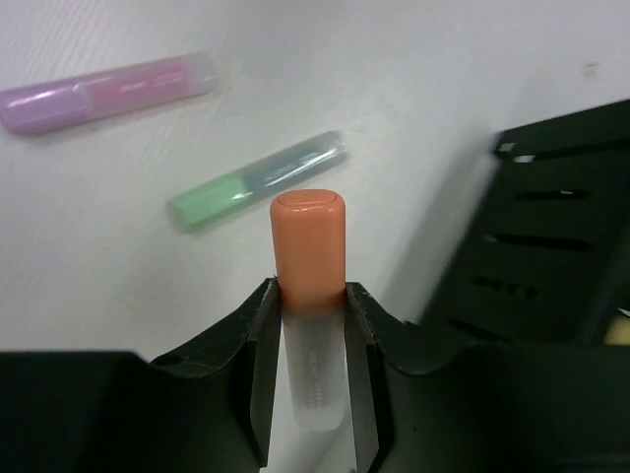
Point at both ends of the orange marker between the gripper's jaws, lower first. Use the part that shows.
[316, 430] and [307, 190]
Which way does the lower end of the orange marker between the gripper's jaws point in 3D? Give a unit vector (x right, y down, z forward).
(0.03, 0.88, 0.48)
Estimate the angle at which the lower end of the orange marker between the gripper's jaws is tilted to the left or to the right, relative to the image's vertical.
right by 2°
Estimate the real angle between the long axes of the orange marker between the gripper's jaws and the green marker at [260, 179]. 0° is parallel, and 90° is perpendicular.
77°
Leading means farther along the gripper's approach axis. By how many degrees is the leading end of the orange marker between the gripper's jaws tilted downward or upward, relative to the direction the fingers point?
up by 69°
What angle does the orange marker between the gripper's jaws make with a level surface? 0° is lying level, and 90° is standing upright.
23°
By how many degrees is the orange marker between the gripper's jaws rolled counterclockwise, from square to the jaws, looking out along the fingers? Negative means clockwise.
1
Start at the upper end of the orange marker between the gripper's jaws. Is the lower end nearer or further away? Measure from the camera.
further away
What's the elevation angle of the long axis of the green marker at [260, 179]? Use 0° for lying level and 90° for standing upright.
4°
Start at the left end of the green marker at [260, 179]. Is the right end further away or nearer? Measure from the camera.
further away
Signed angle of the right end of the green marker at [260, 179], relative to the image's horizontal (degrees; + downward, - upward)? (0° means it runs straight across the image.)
-24
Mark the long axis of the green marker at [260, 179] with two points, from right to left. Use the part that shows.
[344, 142] and [175, 217]
